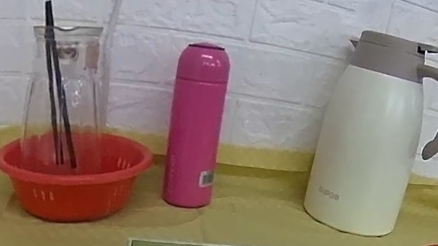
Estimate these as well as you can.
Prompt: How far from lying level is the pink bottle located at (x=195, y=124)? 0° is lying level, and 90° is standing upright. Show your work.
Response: Ends: upper (x=206, y=43); lower (x=186, y=207)
Axis, lower to upper (right, down, forward): (0.13, -0.98, -0.18)
Up: (0.15, -0.97, -0.21)
Result: 87°

